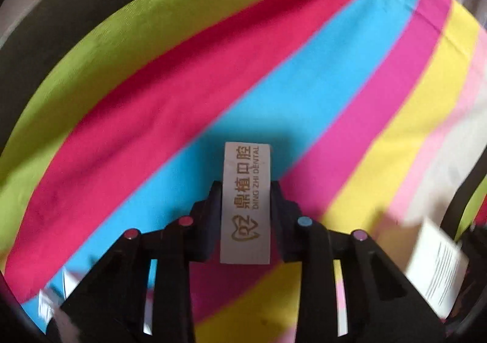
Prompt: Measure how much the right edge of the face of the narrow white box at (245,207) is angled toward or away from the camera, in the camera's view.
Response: Away from the camera by 4 degrees

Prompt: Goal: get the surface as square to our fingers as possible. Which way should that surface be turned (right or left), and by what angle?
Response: Turn it left by 4 degrees

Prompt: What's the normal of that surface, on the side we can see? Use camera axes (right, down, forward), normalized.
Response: [0.06, -0.23, -0.97]

